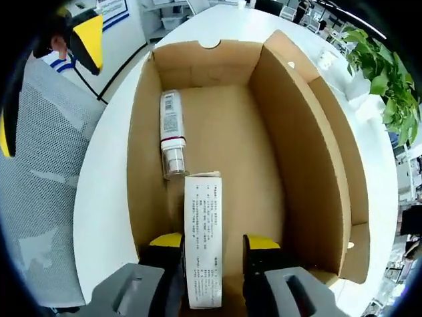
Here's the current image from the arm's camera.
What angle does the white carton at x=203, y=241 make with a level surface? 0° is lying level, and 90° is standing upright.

0 degrees.

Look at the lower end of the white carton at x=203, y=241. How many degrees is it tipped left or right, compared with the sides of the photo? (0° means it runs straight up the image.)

2 degrees right.

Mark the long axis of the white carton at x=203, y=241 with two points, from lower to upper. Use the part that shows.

x=206, y=308 and x=202, y=172

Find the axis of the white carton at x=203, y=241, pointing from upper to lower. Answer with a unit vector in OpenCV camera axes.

[0.01, 0.95, -0.33]

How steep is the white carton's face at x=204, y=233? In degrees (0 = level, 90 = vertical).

2 degrees.

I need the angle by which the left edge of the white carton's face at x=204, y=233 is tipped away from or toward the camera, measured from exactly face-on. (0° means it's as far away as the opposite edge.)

1 degree toward.

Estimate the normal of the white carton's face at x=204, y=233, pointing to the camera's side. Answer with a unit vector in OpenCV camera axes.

[0.06, -0.33, -0.94]

